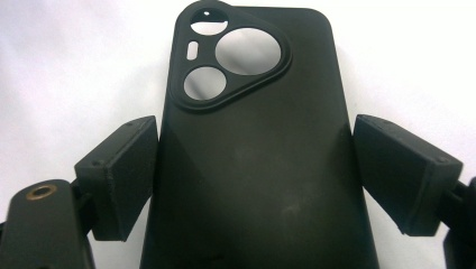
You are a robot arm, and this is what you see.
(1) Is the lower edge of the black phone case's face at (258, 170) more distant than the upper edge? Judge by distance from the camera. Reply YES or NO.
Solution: NO
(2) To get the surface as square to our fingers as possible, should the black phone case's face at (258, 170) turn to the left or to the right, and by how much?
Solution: turn it 1 deg right
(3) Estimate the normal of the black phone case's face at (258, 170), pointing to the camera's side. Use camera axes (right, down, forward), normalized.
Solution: (0.00, -0.39, -0.92)
